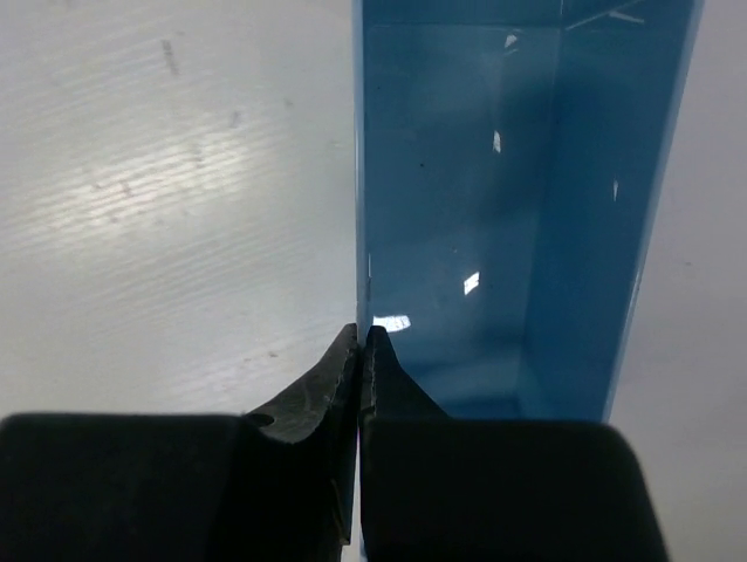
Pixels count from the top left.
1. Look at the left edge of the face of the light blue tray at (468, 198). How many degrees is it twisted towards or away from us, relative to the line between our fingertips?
Towards by 4 degrees
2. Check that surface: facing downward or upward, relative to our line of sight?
Down
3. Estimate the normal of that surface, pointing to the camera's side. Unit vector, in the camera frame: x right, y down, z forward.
(0.05, 0.35, -0.93)
